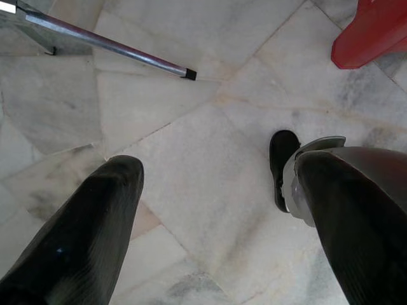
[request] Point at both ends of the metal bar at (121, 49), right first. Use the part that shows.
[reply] (196, 76) and (24, 12)
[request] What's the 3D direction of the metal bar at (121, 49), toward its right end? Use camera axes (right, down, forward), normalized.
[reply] (0.67, 0.04, 0.74)
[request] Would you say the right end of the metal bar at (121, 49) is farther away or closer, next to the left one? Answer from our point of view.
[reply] Farther away.
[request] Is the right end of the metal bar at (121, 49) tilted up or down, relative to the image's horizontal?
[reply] Down.
